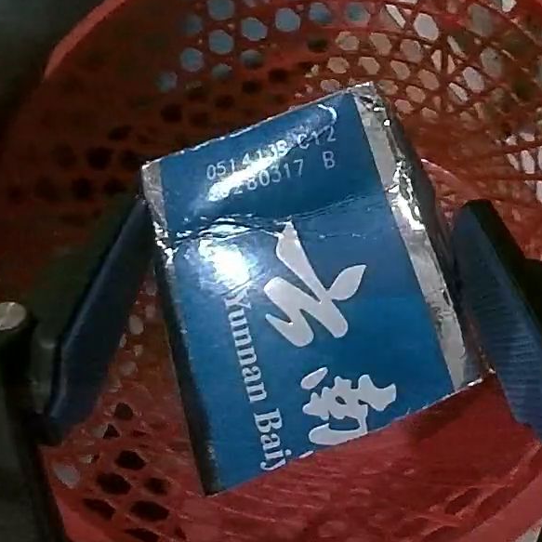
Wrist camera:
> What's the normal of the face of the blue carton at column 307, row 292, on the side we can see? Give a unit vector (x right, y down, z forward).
[-0.17, -0.20, -0.96]
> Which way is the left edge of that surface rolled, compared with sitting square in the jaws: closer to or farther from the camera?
farther from the camera
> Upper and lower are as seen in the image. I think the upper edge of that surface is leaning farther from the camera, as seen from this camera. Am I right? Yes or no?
yes
